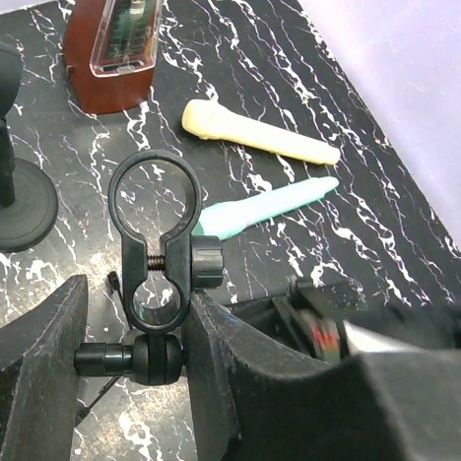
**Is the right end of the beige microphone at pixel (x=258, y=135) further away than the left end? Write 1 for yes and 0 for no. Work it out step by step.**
Ends: right (x=338, y=159); left (x=183, y=113)
Axis, left to right (right, down, forward): [0.84, 0.17, 0.52]
Result: 1

